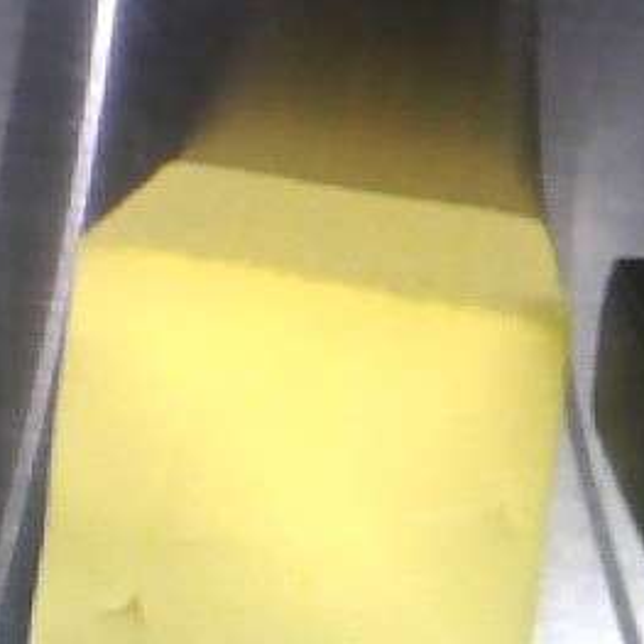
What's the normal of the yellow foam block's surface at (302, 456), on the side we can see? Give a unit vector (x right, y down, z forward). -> x=-0.12, y=0.18, z=-0.98
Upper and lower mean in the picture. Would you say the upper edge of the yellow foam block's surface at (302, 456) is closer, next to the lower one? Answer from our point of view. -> yep
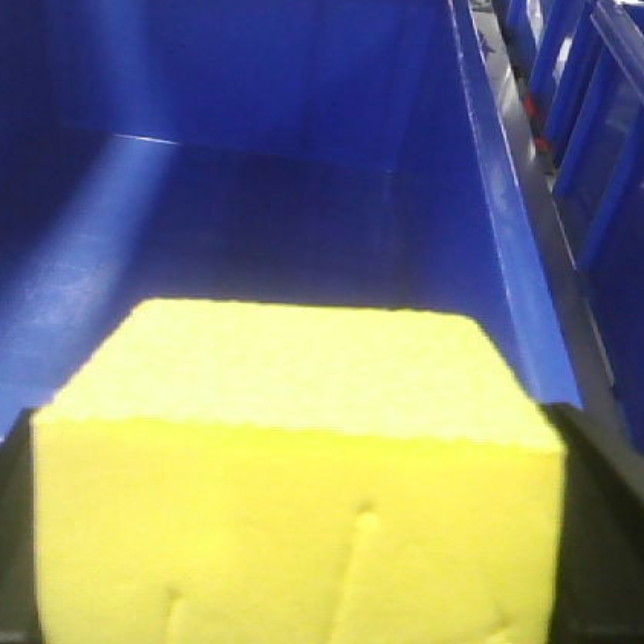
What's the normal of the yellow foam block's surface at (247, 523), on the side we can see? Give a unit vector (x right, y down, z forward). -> x=0.01, y=0.38, z=-0.92
